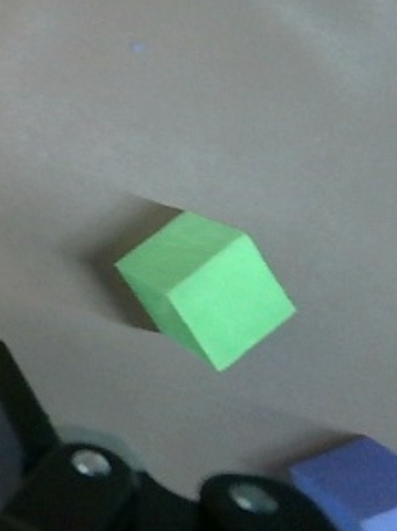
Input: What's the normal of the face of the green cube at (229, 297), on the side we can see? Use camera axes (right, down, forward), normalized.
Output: x=0.52, y=0.27, z=-0.81
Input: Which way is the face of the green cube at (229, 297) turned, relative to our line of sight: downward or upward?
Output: downward
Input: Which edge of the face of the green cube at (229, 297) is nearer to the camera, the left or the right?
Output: the left edge
